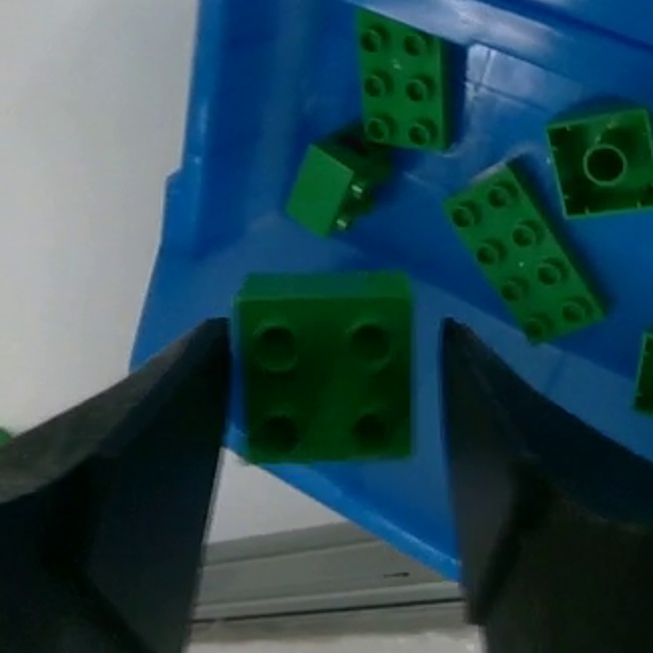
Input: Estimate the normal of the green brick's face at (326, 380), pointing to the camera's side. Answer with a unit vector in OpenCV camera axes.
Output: [-0.10, 0.30, -0.95]
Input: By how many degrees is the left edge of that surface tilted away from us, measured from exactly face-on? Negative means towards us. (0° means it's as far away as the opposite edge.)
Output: 6
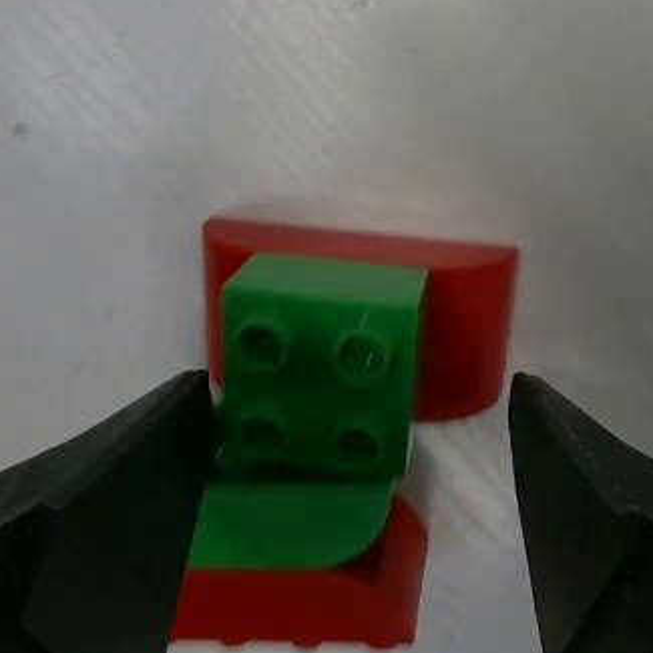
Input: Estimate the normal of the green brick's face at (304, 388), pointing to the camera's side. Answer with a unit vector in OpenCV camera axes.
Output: [-0.11, 0.38, -0.92]
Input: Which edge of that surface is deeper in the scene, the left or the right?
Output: Left.
